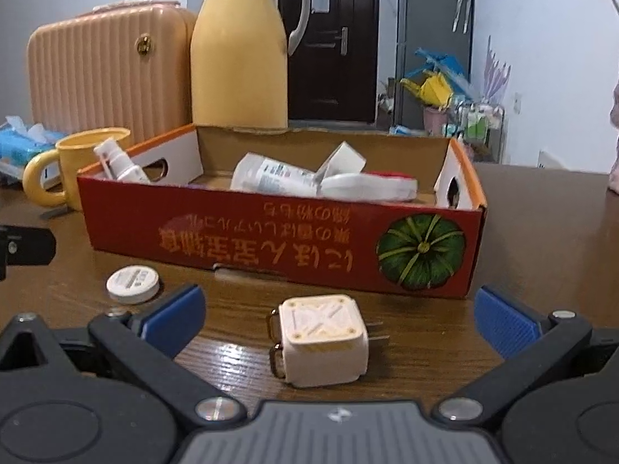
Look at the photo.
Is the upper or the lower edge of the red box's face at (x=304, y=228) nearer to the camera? the upper edge
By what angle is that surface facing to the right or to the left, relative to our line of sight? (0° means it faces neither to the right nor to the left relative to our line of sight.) to the left by 16°
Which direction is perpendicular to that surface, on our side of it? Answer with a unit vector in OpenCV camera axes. (-0.23, 0.46, -0.85)
